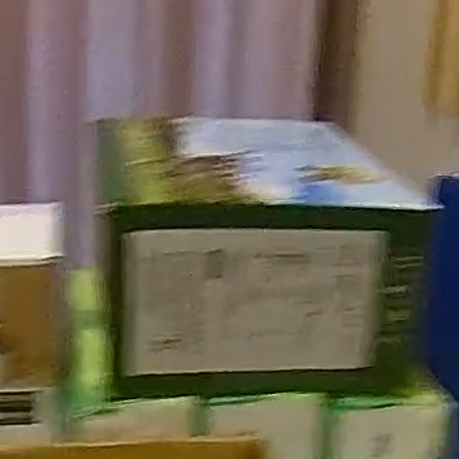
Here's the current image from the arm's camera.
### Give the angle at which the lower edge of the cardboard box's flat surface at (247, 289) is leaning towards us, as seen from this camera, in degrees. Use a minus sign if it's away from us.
-20

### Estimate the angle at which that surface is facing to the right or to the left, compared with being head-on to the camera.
right by 11°

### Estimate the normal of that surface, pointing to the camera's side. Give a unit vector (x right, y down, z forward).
[0.16, 0.28, -0.95]

